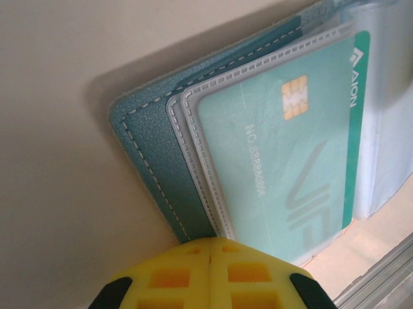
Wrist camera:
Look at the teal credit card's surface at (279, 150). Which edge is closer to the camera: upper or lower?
the upper edge
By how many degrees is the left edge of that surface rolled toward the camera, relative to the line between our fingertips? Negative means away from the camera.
25
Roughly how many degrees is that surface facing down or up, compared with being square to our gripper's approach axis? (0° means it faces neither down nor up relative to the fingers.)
1° down
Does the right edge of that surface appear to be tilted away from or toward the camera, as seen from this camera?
away from the camera
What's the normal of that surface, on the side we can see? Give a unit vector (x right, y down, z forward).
x=0.42, y=0.40, z=-0.82
